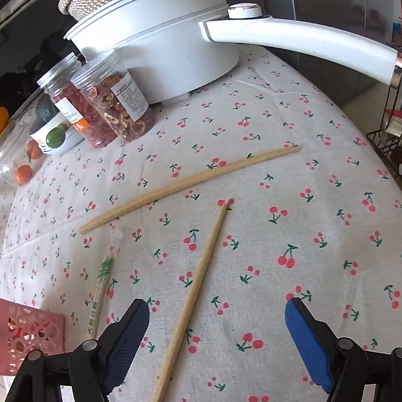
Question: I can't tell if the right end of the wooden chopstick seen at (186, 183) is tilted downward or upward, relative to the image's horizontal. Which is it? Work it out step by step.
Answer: Ends: right (299, 148); left (79, 231)
Result: upward

